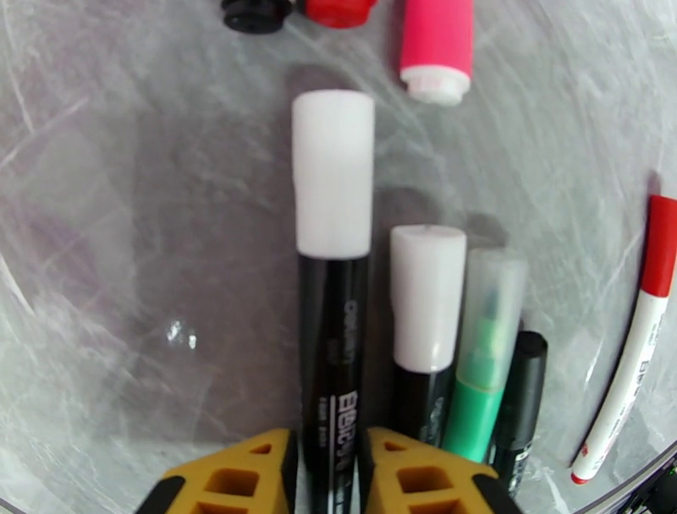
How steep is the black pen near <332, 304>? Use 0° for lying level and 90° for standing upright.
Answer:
3°
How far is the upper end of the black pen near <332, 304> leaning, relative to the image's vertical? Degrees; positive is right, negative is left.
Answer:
1
